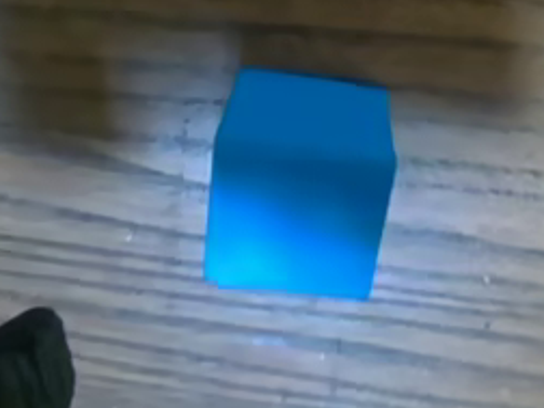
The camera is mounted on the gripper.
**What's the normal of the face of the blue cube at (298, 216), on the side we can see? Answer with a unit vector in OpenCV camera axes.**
(-0.06, 0.42, -0.90)

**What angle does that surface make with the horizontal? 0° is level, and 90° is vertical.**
5 degrees

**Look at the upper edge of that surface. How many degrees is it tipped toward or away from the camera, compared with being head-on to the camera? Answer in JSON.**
{"direction": "toward", "degrees": 26}

